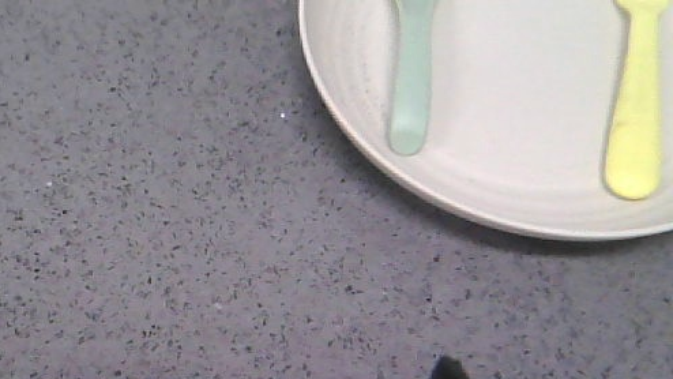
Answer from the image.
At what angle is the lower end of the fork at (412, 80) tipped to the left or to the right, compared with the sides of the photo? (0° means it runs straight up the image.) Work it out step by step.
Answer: Ends: lower (405, 154); upper (419, 0)
Result: 5° left.
